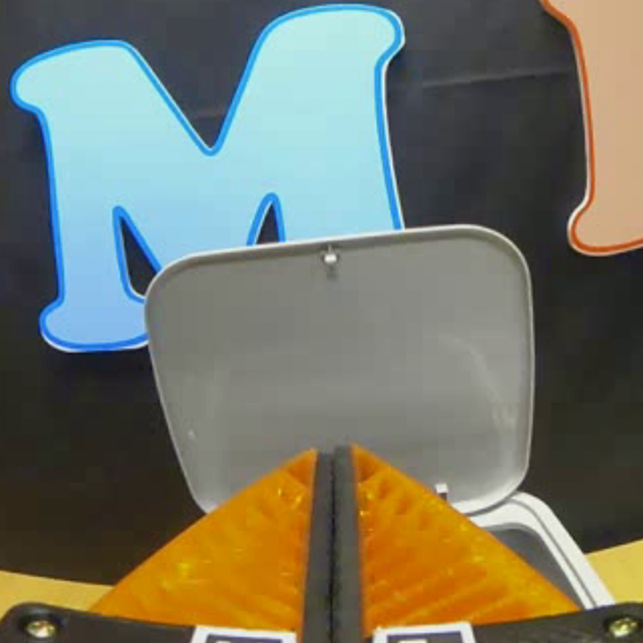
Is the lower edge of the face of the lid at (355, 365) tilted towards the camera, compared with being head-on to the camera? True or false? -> false
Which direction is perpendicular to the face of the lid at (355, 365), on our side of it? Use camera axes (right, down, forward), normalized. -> [-0.03, 0.39, -0.92]
